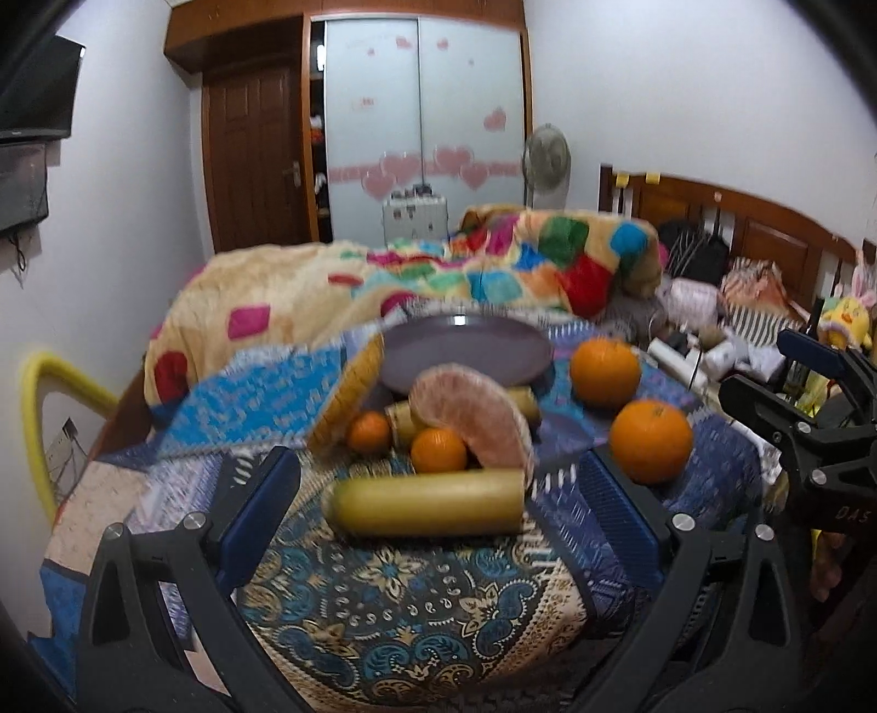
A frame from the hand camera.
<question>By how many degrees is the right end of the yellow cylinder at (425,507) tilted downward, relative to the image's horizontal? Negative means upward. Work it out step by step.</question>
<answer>Ends: right (526,500); left (323,505)
Result: -1</answer>
